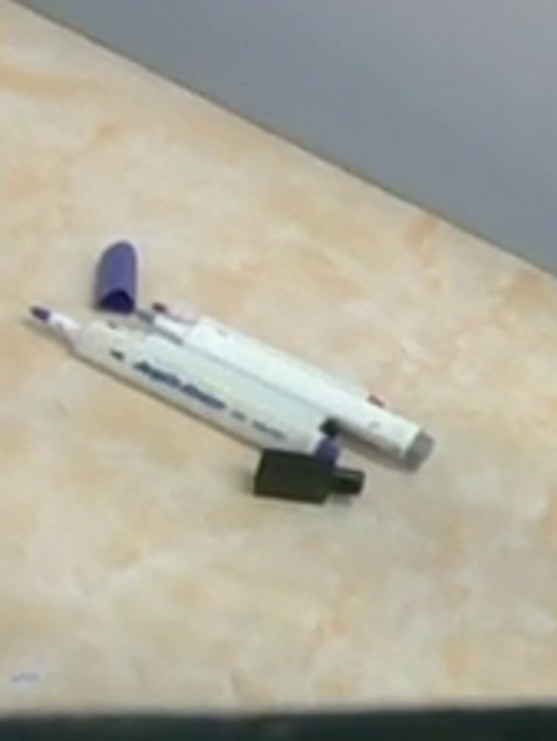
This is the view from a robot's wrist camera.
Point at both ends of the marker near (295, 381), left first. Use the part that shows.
(152, 307) and (430, 450)
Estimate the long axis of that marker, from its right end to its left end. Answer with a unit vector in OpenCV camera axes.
[-0.84, -0.48, 0.27]
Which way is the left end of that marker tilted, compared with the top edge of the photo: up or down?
Up
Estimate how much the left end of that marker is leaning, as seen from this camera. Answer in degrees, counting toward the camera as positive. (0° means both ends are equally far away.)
-15
